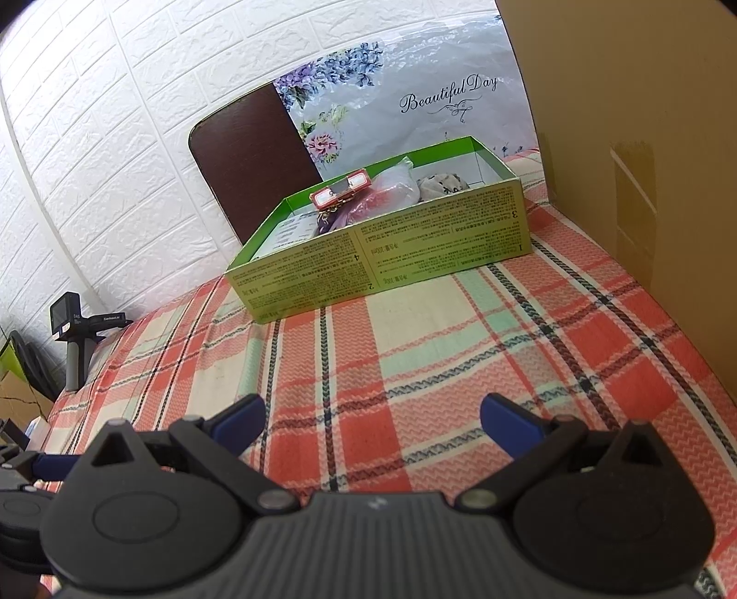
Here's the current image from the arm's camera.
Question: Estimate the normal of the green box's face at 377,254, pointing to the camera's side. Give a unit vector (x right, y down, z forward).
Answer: (-0.11, 0.57, -0.81)

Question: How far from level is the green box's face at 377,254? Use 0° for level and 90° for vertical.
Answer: 89 degrees.

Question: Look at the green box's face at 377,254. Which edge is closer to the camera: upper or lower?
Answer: The upper edge.

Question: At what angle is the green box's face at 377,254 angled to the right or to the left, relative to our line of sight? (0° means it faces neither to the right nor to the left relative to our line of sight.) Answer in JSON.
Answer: {"direction": "left", "degrees": 6}

